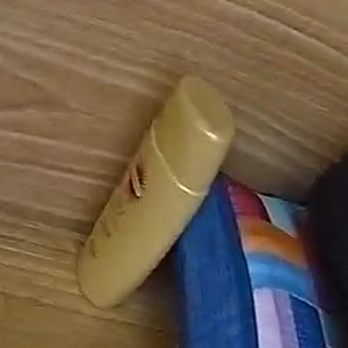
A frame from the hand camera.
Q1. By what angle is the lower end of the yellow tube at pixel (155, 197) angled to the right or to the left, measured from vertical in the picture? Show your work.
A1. Ends: lower (89, 302); upper (213, 86)
Result: left by 30°

